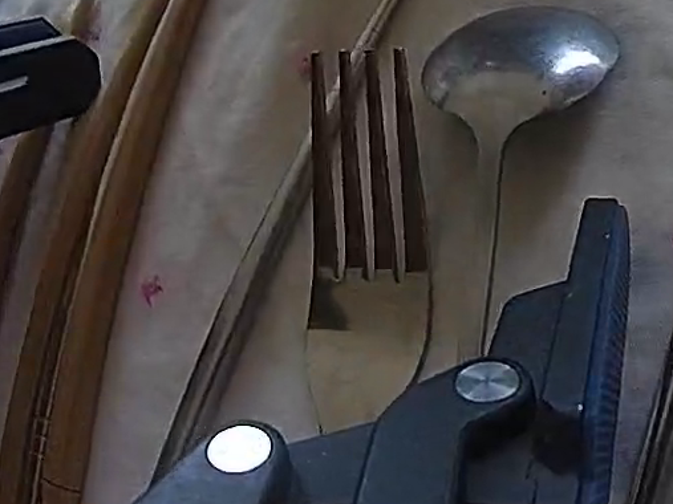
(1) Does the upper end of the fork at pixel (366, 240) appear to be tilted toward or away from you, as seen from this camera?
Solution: away
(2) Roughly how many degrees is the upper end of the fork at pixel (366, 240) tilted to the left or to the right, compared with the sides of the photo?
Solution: 0 deg
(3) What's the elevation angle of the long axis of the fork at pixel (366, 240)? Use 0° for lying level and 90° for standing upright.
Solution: 2 deg
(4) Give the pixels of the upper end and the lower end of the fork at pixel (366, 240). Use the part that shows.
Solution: (372, 46) and (371, 434)
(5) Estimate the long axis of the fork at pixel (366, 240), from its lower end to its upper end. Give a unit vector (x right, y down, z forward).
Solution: (0.04, -0.95, 0.31)
